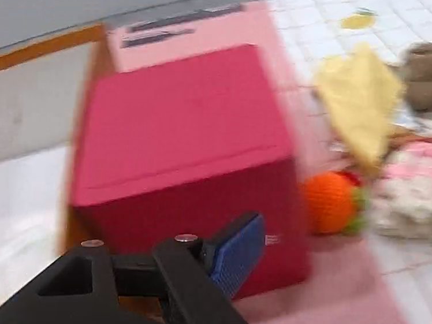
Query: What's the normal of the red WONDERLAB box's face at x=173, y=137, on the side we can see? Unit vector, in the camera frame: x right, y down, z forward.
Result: [-0.21, -0.71, -0.67]
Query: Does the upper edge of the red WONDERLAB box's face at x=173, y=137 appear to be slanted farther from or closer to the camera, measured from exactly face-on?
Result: Farther
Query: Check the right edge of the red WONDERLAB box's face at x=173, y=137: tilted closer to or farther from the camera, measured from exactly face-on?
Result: Closer
